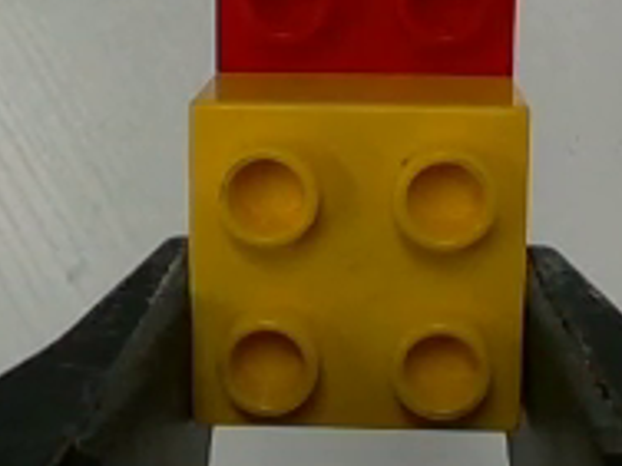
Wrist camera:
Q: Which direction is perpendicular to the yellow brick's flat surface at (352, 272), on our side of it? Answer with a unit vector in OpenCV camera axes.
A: x=-0.05, y=0.23, z=-0.97
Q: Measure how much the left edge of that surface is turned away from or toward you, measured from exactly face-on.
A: 1 deg away.
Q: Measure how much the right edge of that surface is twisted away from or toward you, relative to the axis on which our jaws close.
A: 0 deg.
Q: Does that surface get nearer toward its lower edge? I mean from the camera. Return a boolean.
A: False
